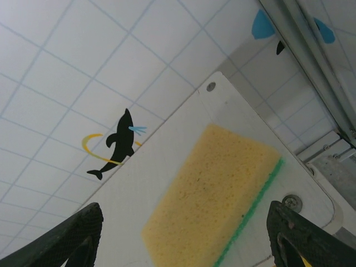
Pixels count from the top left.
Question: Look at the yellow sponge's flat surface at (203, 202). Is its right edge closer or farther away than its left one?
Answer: closer

